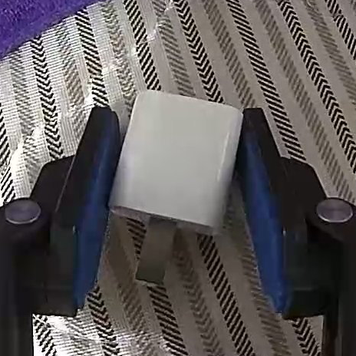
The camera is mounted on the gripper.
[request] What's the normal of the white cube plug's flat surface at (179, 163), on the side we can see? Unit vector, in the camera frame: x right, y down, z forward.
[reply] x=0.08, y=-0.02, z=-1.00
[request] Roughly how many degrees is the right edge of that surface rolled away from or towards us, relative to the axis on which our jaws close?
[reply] Away from us by 3°.
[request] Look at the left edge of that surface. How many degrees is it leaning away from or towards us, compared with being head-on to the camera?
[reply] Towards us by 5°.
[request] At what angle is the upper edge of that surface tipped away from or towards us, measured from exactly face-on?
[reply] Away from us by 3°.
